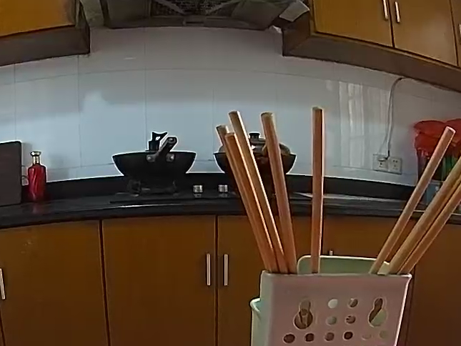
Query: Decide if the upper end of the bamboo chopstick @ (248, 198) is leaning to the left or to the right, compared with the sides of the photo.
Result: Left
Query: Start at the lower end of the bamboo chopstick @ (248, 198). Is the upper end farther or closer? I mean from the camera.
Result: Closer
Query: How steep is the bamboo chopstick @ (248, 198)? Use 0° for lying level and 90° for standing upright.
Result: 61°
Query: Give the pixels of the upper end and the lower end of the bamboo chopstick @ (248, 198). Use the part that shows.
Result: (221, 124) and (272, 273)
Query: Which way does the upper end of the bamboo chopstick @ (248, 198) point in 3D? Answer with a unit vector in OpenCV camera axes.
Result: (-0.31, -0.88, -0.36)
